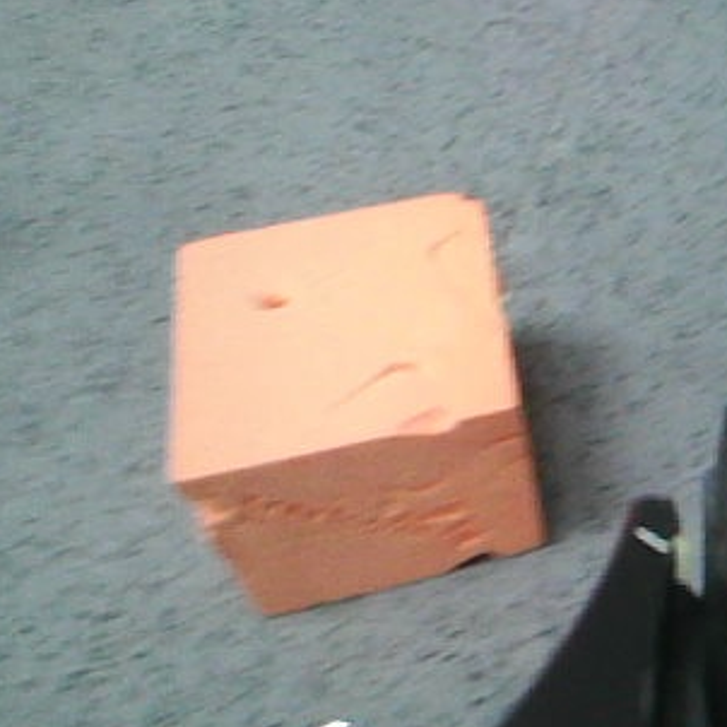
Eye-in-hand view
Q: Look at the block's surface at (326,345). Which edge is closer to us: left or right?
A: Right
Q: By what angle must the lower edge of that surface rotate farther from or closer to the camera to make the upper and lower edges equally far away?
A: Turn it farther from the camera by 37°
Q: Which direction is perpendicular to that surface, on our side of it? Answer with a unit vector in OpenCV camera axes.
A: (-0.20, -0.57, -0.79)
